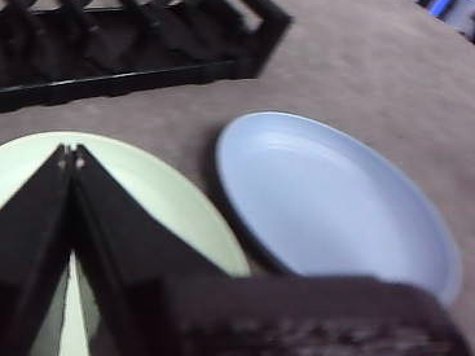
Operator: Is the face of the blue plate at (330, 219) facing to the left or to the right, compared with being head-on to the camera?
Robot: right
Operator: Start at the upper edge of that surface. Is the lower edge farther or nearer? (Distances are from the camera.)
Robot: nearer
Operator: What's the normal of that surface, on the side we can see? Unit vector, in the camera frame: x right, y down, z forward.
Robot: (0.45, -0.64, -0.62)
